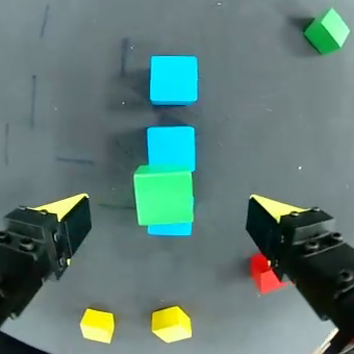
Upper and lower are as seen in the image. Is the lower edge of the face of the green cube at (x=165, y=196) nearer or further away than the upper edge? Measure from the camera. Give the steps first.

Normal (right, down, forward): x=0.05, y=0.24, z=-0.97
Result: further away

